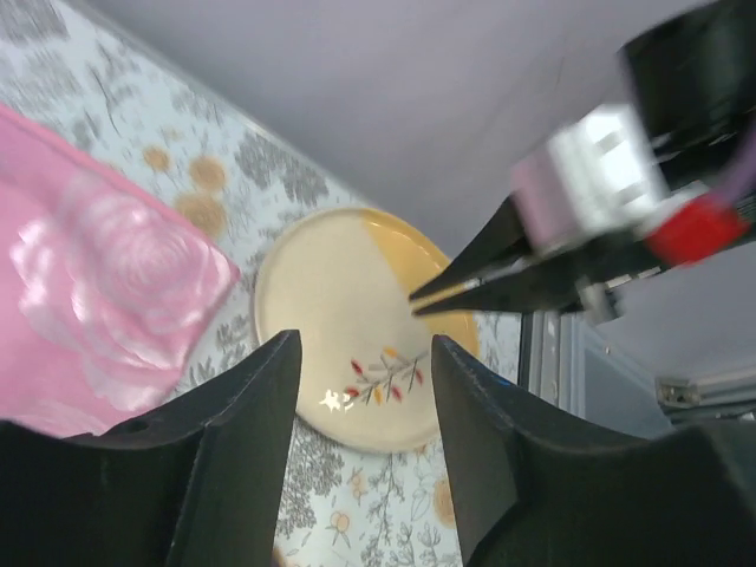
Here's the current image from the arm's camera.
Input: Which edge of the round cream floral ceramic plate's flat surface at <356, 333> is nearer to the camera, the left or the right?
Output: the left edge
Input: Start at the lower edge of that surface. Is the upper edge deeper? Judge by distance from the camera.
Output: yes
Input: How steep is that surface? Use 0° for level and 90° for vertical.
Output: 1 degree
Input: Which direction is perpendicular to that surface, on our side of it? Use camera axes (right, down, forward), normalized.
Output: [0.57, -0.38, -0.73]
